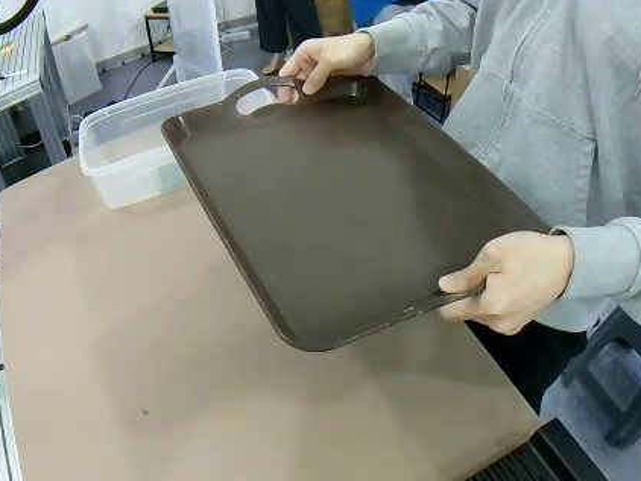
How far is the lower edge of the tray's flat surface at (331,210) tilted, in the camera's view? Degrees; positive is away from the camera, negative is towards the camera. -49
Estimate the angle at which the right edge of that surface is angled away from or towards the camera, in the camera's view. away by 6 deg
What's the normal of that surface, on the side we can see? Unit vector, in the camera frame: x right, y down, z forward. (0.05, -0.72, -0.69)
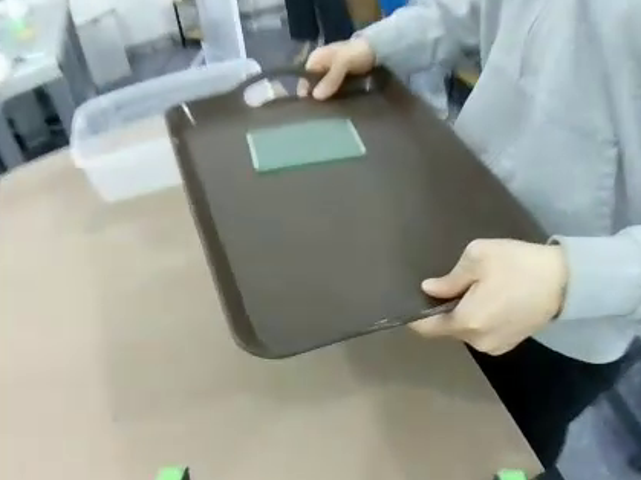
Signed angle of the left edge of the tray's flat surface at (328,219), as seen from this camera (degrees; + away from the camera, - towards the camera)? 0
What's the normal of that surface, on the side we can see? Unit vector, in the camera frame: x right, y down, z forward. (-0.01, -0.71, -0.71)
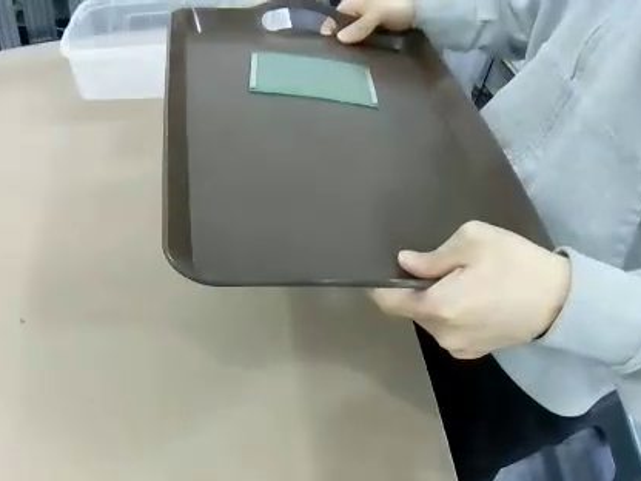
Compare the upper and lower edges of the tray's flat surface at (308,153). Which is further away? upper
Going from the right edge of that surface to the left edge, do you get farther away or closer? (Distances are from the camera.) closer
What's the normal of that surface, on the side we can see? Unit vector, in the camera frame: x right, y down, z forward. (0.20, -0.67, -0.71)
